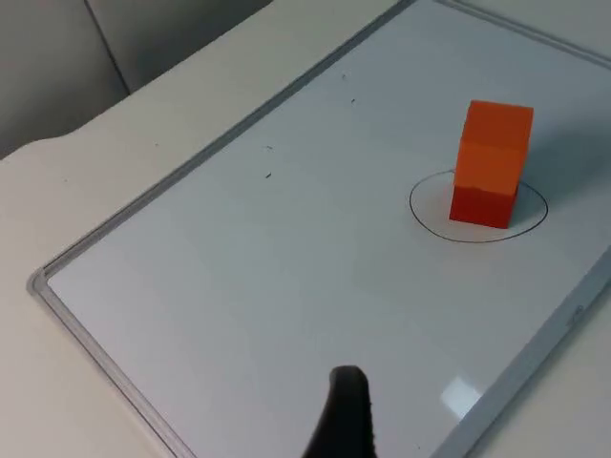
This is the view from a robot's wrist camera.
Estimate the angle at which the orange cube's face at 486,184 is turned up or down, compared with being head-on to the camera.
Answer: Down by 48°
